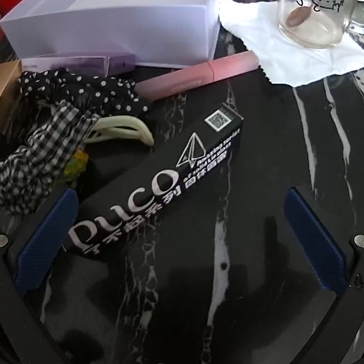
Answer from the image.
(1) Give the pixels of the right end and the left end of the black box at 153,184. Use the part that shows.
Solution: 240,116 and 64,246
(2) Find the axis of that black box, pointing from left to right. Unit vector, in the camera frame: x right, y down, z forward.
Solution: (0.77, -0.61, 0.18)
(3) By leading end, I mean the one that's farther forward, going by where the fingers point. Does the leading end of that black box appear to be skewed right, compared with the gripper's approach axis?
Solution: yes
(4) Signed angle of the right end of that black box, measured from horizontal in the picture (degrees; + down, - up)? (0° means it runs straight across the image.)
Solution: -37
